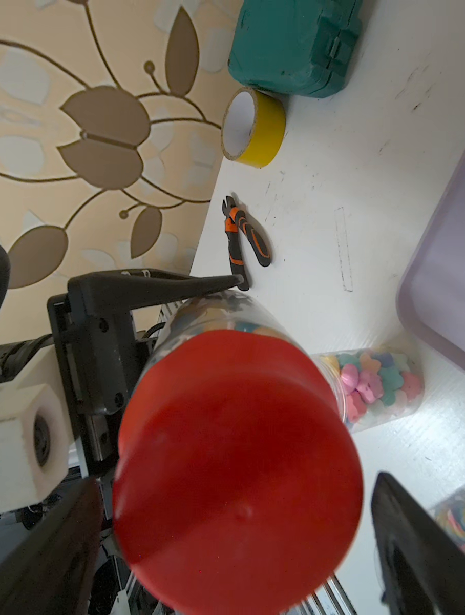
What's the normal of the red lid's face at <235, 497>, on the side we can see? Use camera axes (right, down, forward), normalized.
(0.07, 0.10, -0.99)
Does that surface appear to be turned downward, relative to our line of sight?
Yes.
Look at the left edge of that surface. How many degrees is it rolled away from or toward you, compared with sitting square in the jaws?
Toward me by 4°.
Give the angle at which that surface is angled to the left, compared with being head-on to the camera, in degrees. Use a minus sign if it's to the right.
-5
